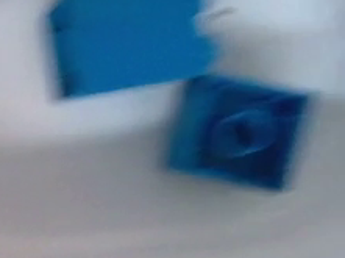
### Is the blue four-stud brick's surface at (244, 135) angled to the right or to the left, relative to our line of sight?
To the right.

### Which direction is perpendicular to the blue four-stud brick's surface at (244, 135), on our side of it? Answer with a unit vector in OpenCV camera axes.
[0.32, 0.00, -0.95]

